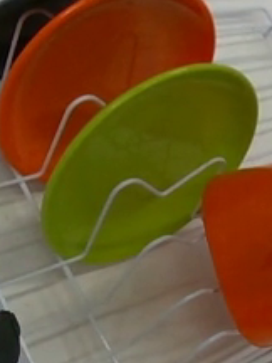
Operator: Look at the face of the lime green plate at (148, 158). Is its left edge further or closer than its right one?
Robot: Closer.
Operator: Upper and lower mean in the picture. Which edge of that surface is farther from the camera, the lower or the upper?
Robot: Lower.
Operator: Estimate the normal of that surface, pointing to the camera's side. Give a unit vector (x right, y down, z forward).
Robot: (0.56, 0.62, -0.54)
